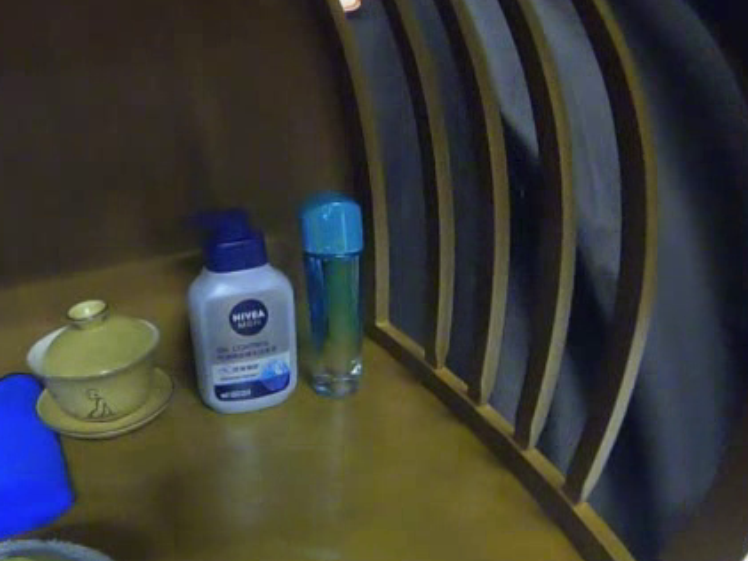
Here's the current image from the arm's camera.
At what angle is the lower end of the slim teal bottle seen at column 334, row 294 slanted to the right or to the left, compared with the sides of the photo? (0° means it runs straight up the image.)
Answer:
1° left
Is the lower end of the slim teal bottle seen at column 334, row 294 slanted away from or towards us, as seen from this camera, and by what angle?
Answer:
28° away
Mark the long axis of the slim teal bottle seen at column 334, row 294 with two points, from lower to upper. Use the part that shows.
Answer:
column 329, row 395 and column 331, row 194
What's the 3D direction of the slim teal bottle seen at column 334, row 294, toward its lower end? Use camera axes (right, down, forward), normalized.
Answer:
x=-0.07, y=0.91, z=0.42
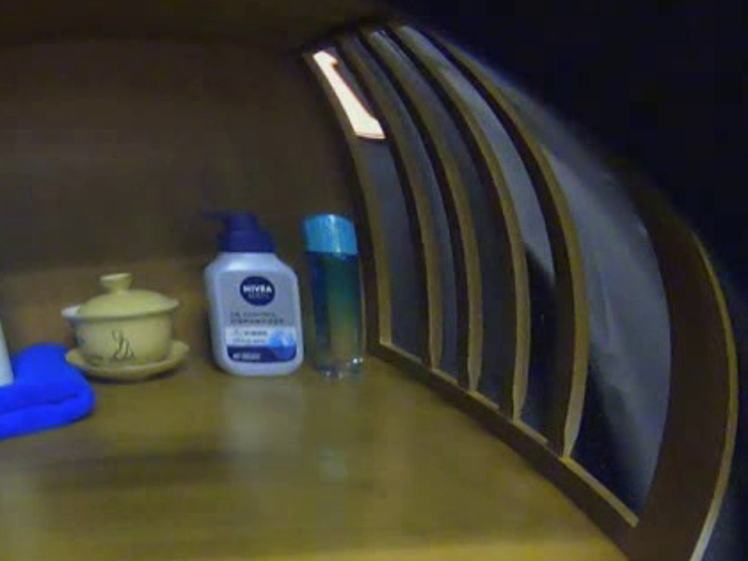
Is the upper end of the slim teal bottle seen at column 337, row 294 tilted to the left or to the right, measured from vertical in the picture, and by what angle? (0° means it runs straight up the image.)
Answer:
5° left
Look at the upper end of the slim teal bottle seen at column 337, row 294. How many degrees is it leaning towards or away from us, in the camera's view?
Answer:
13° towards
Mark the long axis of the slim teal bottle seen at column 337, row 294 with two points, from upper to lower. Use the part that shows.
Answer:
column 325, row 212 and column 340, row 378
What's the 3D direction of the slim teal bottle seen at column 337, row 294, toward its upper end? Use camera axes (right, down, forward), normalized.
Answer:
x=0.05, y=-0.98, z=-0.18
